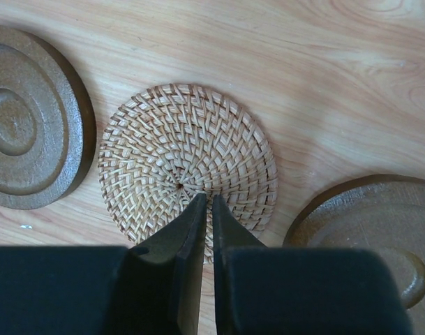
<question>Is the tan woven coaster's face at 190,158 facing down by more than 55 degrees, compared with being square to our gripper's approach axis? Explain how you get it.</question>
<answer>Normal (right, down, forward): (-0.22, 0.24, -0.94)
Fingers: (0.02, -0.77, 0.64)
Result: Nope</answer>
